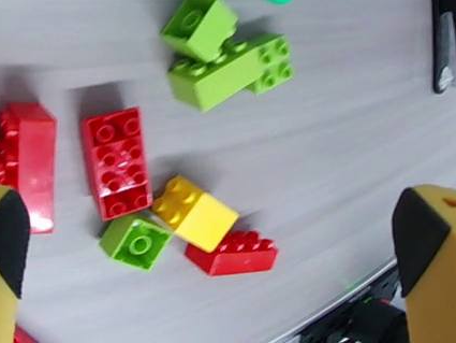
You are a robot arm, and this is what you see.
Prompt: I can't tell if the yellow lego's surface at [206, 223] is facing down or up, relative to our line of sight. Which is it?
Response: Down.

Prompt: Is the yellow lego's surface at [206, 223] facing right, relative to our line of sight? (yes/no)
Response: Yes.

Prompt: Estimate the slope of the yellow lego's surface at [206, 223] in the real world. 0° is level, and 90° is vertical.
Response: 0°.

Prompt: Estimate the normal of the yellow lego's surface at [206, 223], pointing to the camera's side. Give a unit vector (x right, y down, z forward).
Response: (0.62, 0.34, -0.71)

